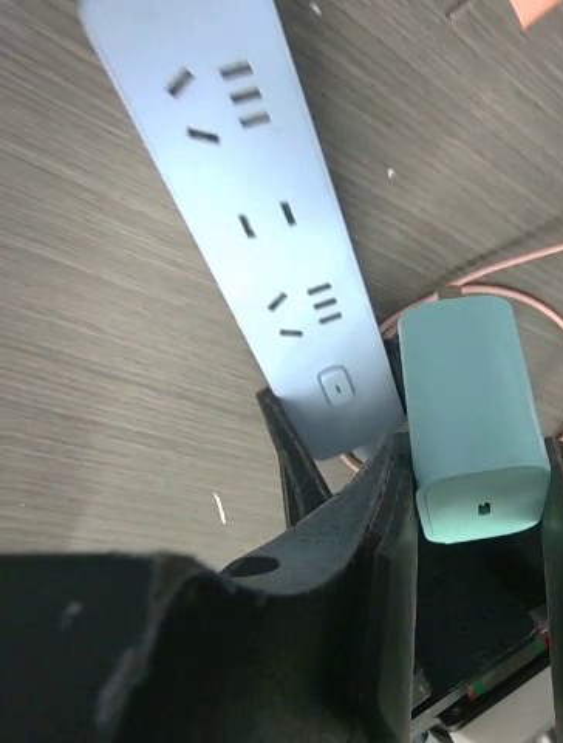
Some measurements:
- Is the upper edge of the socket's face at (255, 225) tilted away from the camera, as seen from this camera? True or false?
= false
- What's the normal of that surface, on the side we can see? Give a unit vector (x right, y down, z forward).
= x=0.14, y=0.60, z=-0.79
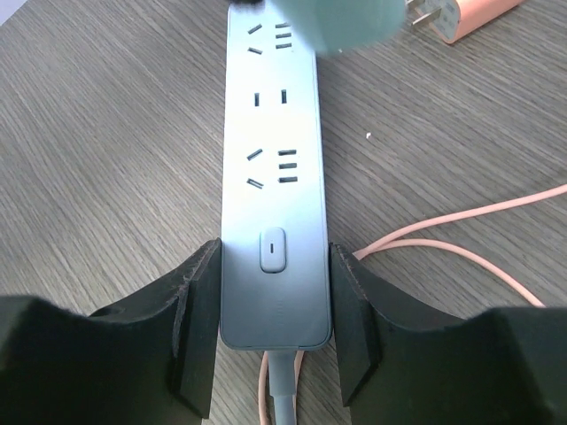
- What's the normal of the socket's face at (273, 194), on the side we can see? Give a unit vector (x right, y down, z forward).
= x=-0.14, y=-0.28, z=-0.95
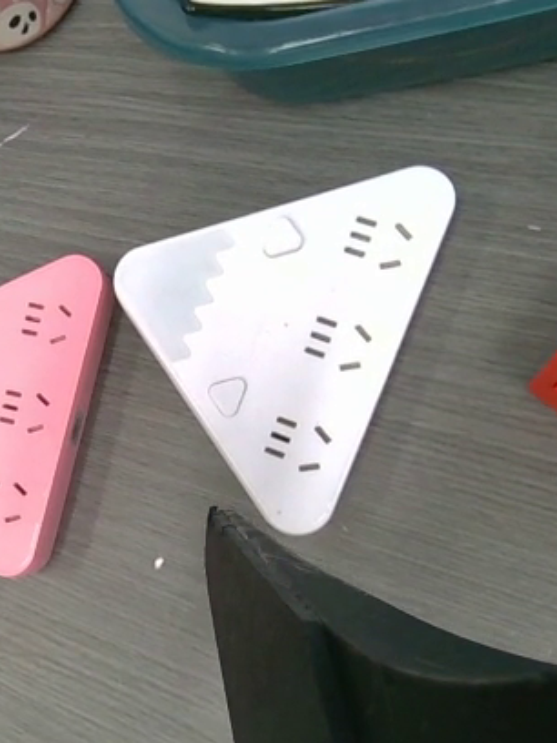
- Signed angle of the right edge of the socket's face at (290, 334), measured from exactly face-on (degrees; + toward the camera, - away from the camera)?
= -2
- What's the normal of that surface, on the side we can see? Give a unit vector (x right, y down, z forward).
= x=0.03, y=-0.14, z=-0.99
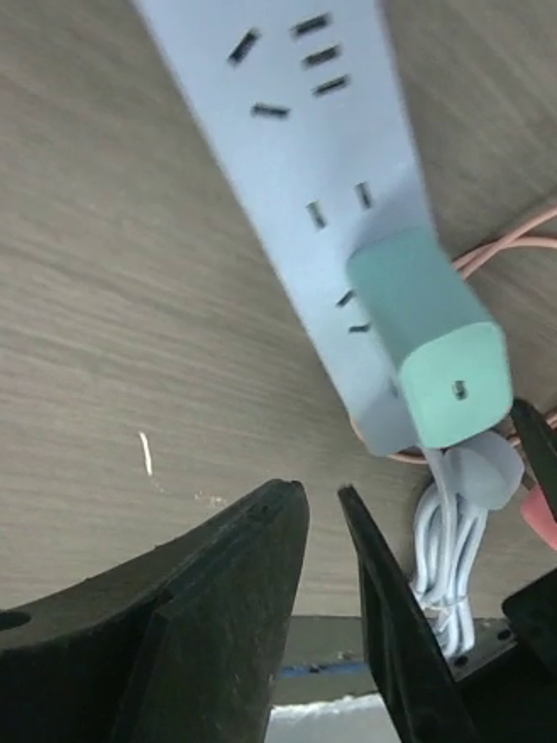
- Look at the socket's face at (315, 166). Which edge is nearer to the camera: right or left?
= the left edge
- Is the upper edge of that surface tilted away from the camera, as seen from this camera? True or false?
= false
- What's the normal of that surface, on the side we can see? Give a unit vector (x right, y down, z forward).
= x=0.23, y=0.66, z=-0.71
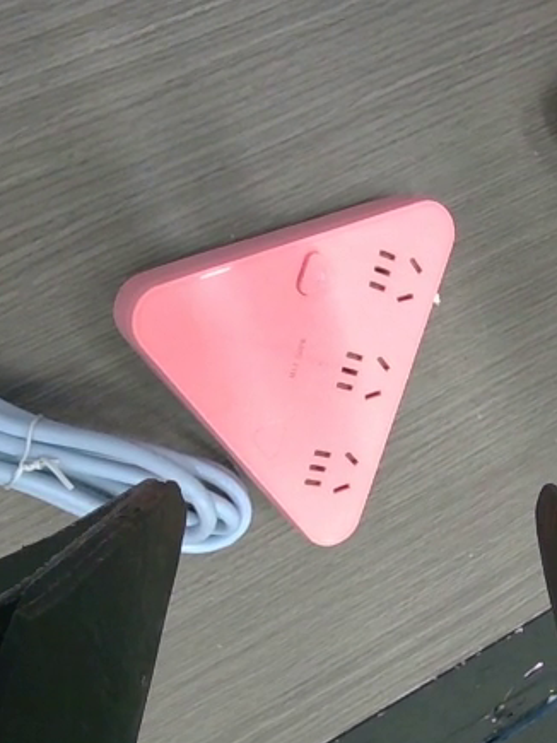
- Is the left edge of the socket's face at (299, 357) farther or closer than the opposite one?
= closer
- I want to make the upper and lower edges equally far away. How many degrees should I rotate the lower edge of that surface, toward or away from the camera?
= turn it toward the camera by 13 deg
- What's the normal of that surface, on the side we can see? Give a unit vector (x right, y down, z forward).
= x=0.37, y=0.22, z=-0.90
